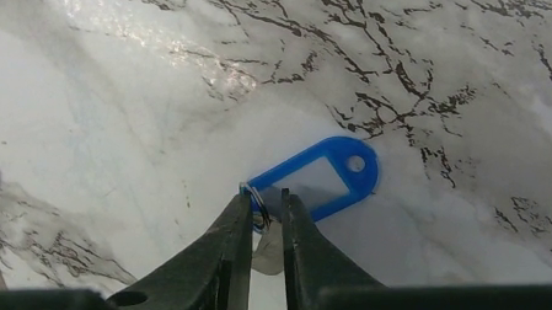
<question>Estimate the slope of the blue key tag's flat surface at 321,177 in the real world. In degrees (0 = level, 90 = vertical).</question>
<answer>0°</answer>
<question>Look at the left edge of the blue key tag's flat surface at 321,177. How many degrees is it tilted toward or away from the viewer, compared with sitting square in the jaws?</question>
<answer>Away from the viewer by 16°</answer>
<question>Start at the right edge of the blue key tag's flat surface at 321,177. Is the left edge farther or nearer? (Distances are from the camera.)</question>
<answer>Farther</answer>
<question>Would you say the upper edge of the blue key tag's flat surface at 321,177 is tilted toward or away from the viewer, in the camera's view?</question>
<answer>Toward the viewer</answer>
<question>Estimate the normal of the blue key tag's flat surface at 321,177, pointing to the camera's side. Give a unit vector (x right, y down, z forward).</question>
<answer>[-0.28, 0.35, -0.89]</answer>
